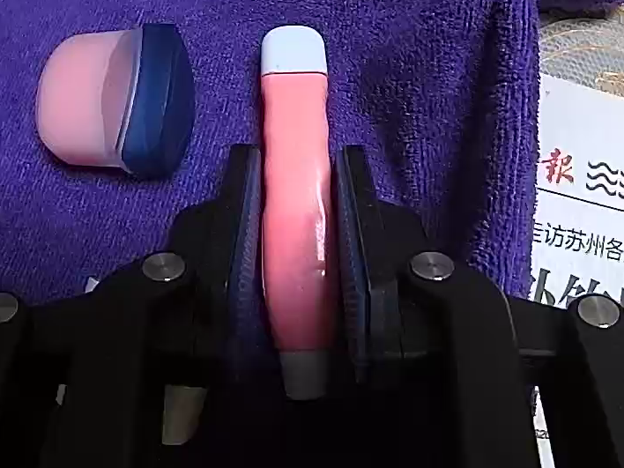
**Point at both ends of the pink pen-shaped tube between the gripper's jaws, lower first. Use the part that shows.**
(305,398) and (291,25)

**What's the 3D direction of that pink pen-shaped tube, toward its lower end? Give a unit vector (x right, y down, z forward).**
(0.04, 0.99, -0.16)

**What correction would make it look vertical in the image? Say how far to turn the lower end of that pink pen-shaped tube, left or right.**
Turn it left by 2°.

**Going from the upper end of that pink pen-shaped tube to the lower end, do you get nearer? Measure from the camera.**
Yes.

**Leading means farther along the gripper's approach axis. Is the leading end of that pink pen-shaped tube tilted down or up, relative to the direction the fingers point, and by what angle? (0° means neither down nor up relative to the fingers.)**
Up by 44°.

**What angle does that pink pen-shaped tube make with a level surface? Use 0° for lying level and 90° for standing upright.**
1°.

